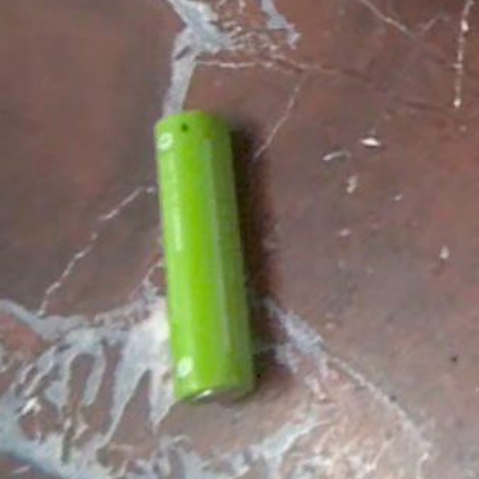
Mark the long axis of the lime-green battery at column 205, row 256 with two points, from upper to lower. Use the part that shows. column 192, row 111 and column 218, row 402
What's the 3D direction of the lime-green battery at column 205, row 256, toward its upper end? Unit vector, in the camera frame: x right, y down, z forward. (-0.11, -0.94, 0.32)
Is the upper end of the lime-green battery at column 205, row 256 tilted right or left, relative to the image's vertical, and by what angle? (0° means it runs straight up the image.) 5 degrees left
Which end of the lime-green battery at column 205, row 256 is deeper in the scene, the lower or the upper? Upper
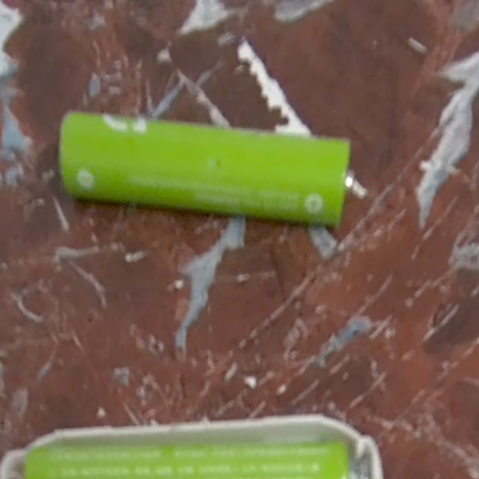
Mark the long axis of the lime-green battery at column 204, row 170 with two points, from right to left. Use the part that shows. column 345, row 187 and column 59, row 153
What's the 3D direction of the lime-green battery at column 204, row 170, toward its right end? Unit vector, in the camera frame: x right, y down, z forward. (0.99, 0.11, -0.08)
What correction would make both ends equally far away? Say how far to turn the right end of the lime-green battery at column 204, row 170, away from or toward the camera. Turn it 8 degrees away from the camera
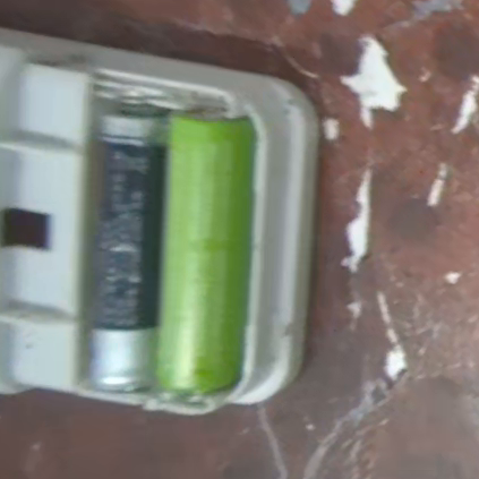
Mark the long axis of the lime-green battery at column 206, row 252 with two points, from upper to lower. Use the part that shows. column 211, row 111 and column 201, row 398
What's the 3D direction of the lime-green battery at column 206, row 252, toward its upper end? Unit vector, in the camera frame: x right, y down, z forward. (-0.01, -0.95, -0.31)
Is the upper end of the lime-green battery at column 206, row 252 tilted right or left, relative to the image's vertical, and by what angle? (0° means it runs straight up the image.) 2 degrees right
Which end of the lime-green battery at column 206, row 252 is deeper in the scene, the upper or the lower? Lower
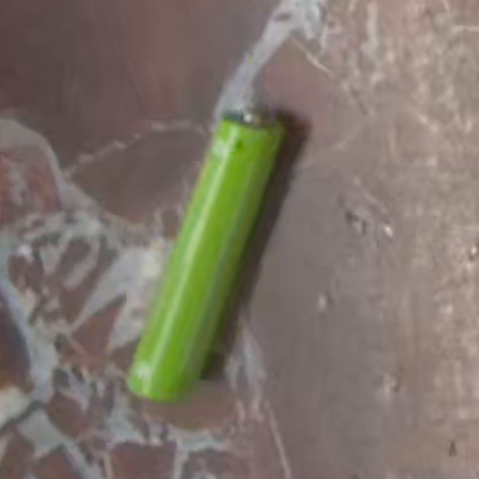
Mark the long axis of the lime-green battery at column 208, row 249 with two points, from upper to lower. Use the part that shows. column 258, row 112 and column 154, row 400
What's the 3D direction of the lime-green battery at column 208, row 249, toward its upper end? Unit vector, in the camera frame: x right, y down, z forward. (0.25, -0.92, -0.29)
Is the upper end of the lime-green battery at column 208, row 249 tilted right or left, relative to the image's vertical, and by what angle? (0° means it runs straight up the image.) 20 degrees right
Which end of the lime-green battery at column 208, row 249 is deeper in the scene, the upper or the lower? Lower
